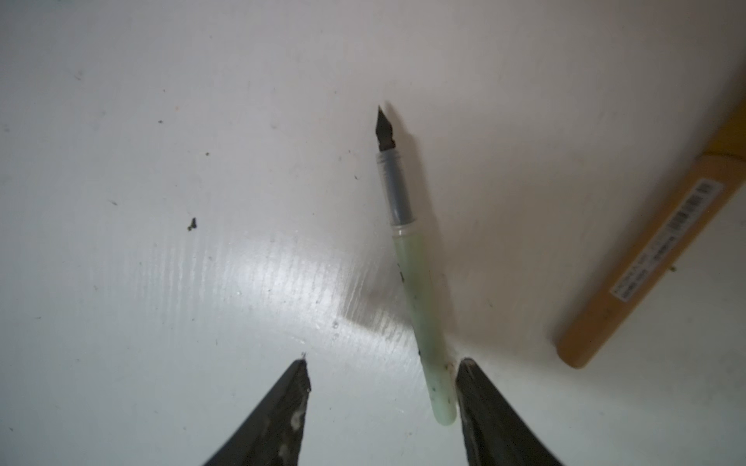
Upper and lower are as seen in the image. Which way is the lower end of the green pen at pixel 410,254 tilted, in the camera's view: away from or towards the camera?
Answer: away
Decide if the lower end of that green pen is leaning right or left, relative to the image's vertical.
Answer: right
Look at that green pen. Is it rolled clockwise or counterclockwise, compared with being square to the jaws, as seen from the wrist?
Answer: counterclockwise
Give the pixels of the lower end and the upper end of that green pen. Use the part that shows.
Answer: 448,424 and 378,107
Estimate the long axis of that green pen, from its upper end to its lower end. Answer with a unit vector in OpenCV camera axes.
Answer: x=0.25, y=0.95, z=0.19
